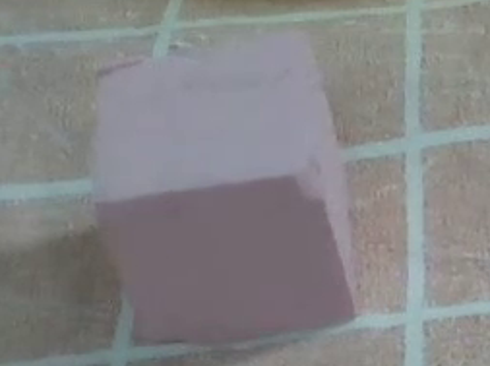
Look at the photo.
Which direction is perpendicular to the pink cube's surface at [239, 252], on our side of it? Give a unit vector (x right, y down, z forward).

(-0.03, 0.68, -0.73)

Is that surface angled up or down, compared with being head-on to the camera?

down

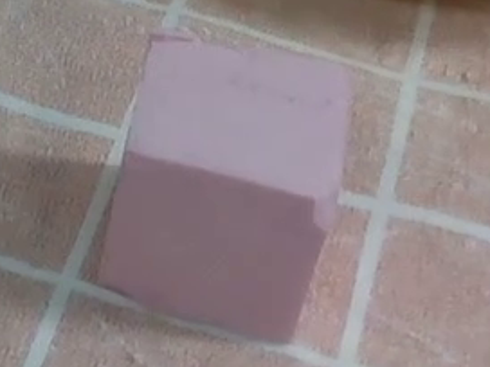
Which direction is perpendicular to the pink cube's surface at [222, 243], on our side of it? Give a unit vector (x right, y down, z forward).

(-0.16, 0.63, -0.76)

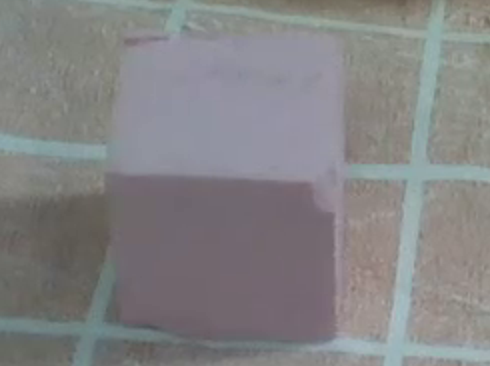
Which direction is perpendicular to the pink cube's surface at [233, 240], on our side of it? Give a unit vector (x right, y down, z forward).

(-0.11, 0.66, -0.74)

